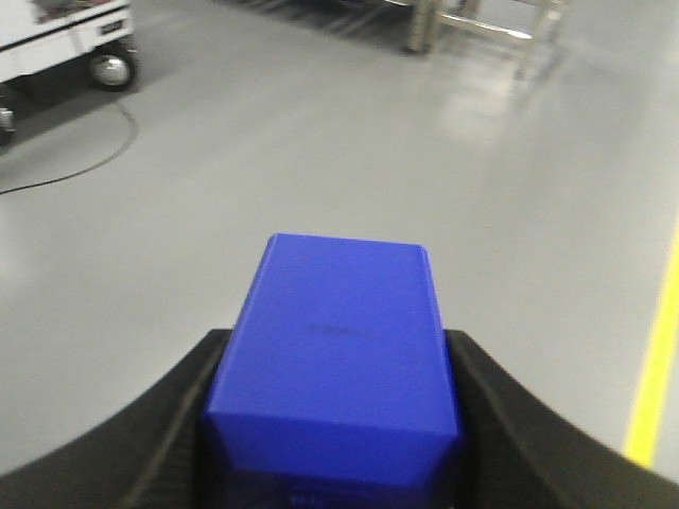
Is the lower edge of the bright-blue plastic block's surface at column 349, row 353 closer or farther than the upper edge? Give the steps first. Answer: Normal (right, down, forward): x=0.07, y=-0.88, z=-0.46
Result: closer
